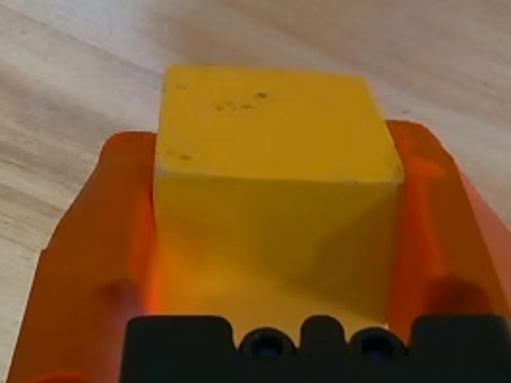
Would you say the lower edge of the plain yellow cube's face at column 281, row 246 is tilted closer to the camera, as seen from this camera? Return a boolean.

false

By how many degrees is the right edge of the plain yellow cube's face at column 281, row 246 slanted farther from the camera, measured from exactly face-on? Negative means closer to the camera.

4

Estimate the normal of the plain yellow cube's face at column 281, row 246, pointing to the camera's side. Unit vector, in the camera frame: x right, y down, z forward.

x=0.03, y=0.56, z=-0.83

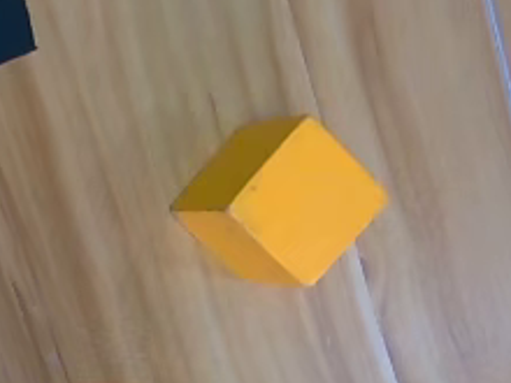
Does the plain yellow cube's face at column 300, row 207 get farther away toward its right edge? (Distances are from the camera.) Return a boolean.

true

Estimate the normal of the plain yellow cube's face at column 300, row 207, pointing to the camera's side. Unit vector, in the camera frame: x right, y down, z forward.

x=0.47, y=-0.01, z=-0.88

